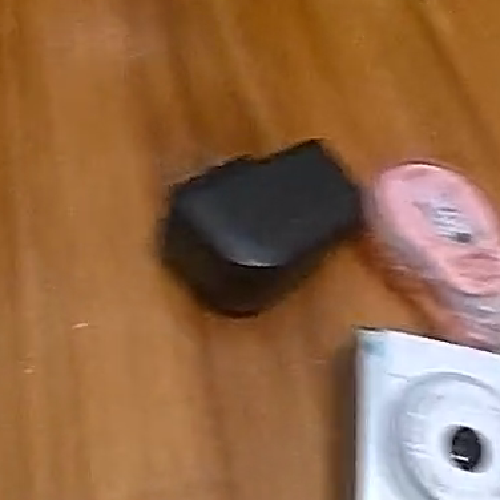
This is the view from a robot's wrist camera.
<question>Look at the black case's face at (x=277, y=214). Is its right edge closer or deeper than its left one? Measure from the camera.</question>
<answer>deeper</answer>
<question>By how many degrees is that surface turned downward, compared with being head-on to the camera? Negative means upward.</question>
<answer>-35</answer>
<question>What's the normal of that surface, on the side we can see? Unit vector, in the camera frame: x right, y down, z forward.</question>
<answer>(0.25, -0.52, -0.82)</answer>
